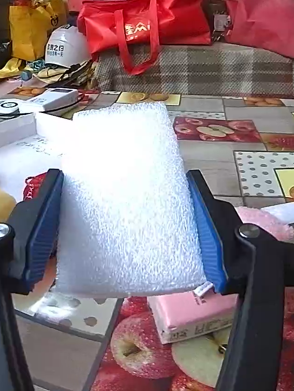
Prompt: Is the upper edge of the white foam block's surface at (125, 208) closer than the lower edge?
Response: nope

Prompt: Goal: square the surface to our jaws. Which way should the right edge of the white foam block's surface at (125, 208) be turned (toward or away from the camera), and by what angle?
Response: turn it 9° away from the camera

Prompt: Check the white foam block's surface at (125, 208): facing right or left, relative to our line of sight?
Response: left

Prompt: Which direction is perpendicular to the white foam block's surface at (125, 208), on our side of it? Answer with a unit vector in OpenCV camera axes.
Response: [-0.08, -0.40, -0.91]

